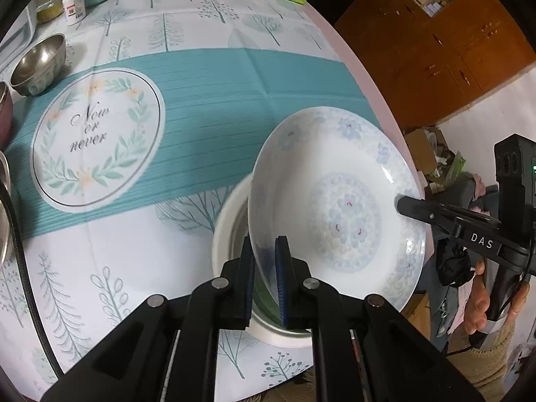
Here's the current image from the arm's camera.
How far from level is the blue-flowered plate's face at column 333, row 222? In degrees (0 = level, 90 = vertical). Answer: 6°
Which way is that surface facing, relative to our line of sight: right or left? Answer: right
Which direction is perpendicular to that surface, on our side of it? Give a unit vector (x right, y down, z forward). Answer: x=0.32, y=-0.14, z=-0.94
